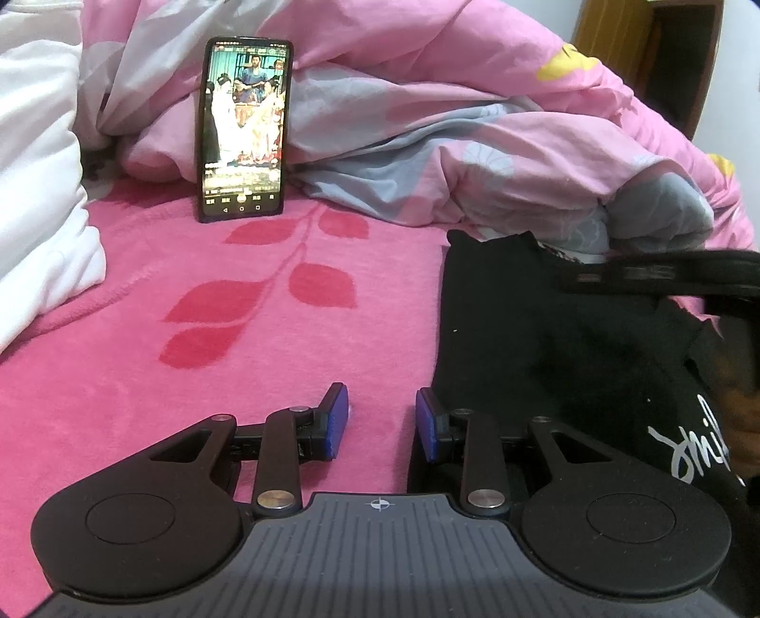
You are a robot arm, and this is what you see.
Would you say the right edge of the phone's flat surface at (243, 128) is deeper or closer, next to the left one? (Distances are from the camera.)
deeper
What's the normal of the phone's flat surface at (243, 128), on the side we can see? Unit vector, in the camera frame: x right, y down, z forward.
[0.51, 0.39, -0.76]
